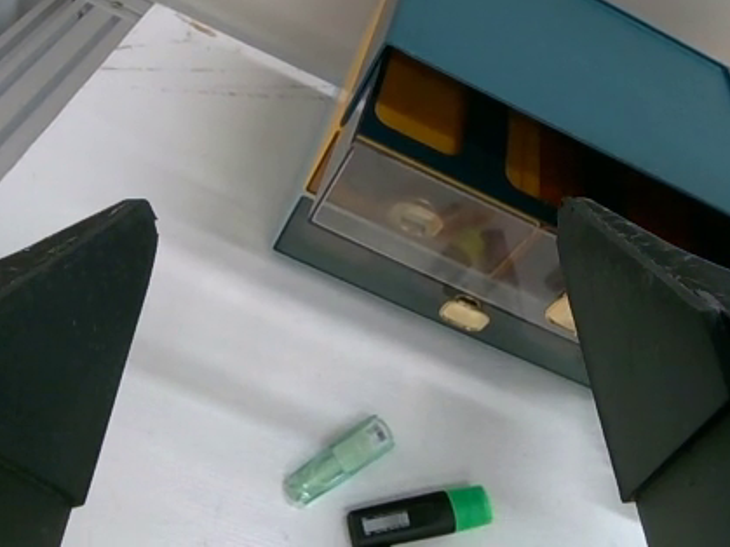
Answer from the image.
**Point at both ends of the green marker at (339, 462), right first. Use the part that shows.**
(388, 427) and (287, 498)

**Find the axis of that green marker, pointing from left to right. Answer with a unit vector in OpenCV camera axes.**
[0.75, -0.37, 0.54]

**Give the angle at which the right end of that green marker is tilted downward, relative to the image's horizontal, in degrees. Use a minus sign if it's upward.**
-35

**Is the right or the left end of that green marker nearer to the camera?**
The left end

